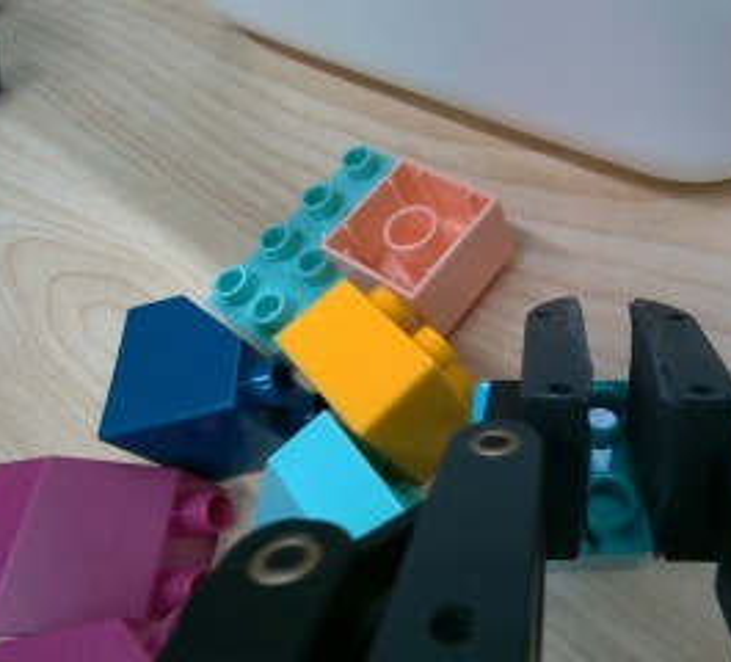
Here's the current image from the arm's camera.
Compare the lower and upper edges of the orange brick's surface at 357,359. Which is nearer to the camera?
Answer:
Lower.
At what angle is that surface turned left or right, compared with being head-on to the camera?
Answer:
29° left.
